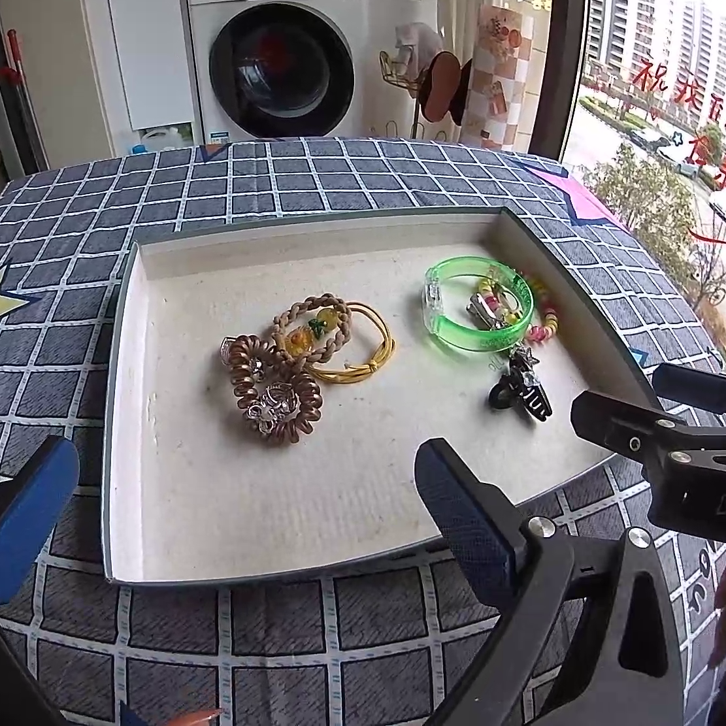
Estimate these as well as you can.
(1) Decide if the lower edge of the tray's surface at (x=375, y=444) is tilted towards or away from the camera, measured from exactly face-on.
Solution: towards the camera
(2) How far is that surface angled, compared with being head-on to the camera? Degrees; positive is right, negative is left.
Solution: 12
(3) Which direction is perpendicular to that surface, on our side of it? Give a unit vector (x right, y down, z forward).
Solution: (0.14, -0.61, -0.78)
